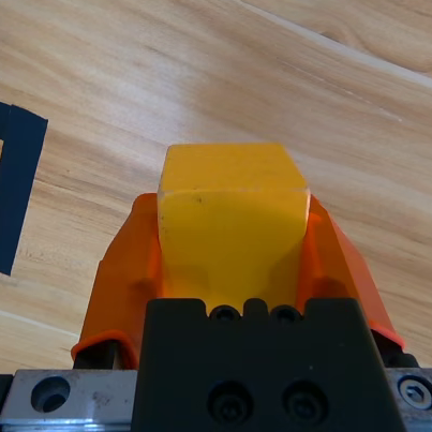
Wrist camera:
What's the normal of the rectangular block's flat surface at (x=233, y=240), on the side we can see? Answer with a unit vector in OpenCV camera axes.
(0.06, 0.48, -0.88)
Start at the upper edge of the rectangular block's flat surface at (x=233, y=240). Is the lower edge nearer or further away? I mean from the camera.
further away
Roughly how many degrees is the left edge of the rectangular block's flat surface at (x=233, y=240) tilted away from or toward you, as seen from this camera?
6 degrees toward
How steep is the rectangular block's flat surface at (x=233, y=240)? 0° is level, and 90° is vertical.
5 degrees
